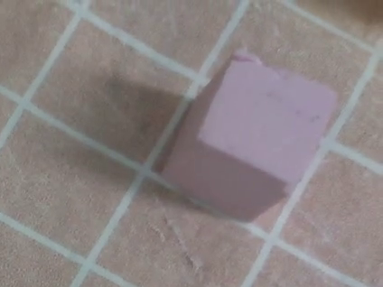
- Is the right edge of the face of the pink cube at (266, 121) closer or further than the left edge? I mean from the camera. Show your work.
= Normal (right, down, forward): [0.33, -0.40, -0.85]
Result: further
